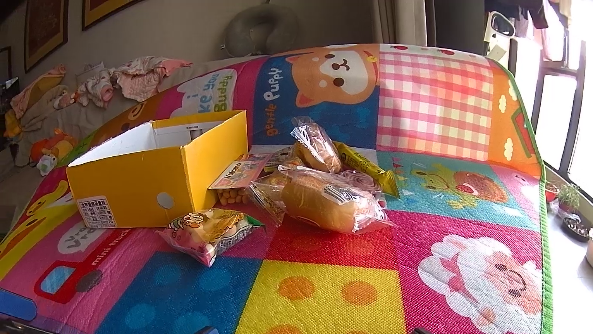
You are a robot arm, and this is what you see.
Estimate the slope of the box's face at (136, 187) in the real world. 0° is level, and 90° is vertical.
90 deg.
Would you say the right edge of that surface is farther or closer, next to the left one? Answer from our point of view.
Closer.
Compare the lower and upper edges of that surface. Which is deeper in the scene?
Lower.
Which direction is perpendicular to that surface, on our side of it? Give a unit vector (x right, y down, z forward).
x=-0.11, y=0.34, z=-0.93
